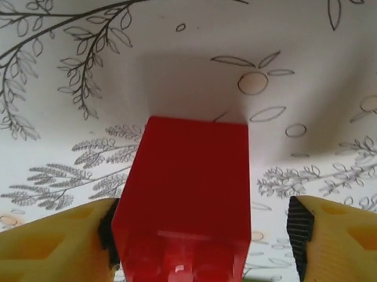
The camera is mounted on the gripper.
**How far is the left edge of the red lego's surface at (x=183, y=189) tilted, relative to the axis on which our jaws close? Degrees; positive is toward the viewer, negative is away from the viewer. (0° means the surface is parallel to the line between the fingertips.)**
3

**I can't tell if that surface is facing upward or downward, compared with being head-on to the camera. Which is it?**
Upward

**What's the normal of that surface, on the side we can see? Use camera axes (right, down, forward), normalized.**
[0.01, -0.68, -0.74]

